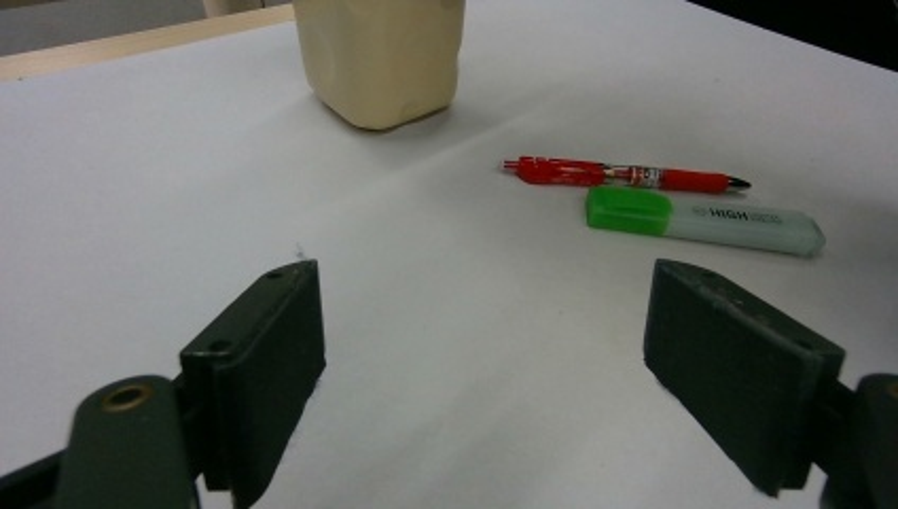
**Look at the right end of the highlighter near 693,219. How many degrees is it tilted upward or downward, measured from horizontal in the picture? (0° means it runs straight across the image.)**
Down by 7 degrees.

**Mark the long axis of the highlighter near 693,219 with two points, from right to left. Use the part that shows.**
826,236 and 586,205

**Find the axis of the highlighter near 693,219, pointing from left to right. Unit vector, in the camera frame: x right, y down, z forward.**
[0.99, 0.13, -0.06]

